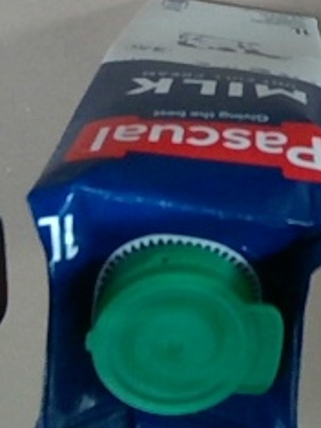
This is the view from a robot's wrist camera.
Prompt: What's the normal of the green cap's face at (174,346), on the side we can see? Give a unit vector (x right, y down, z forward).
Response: [-0.10, 0.41, -0.91]

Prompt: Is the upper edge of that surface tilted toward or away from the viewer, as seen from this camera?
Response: Toward the viewer

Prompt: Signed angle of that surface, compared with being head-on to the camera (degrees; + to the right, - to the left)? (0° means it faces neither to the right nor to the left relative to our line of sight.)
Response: -5

